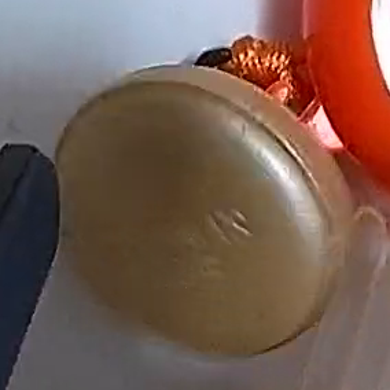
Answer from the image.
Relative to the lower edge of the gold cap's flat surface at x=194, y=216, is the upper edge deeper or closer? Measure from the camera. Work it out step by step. Normal (right, down, forward): [-0.32, 0.30, -0.90]
Result: Closer
